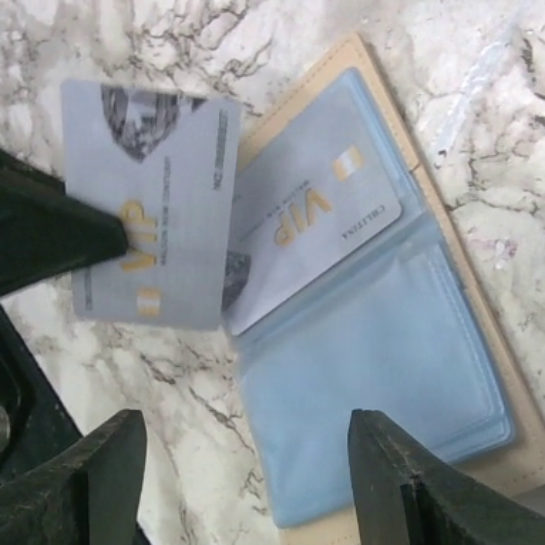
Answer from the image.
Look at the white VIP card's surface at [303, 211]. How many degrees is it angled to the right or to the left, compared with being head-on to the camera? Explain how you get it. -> Normal (right, down, forward): [-0.69, -0.13, -0.71]
Result: 42° to the left
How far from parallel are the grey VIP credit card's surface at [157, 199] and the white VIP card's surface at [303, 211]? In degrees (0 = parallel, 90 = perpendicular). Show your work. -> Normal (right, down, forward): [0.04, 0.48, -0.87]
Other normal: [-0.69, -0.13, -0.71]
Result: 57°
